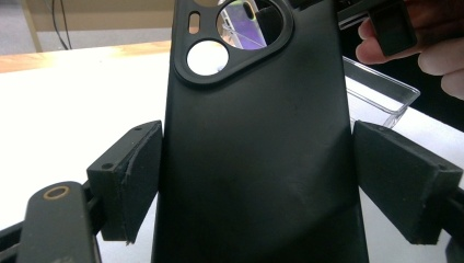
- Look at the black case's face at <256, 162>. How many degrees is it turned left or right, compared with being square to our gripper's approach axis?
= Left by 4°.
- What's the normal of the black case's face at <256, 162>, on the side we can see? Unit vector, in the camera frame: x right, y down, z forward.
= (-0.06, -0.22, -0.97)
